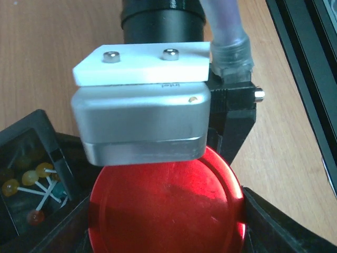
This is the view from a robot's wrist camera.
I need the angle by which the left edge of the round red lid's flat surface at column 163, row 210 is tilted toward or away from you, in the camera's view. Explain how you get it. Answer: Normal (right, down, forward): x=-0.01, y=-0.12, z=-0.99
Result: away by 2 degrees
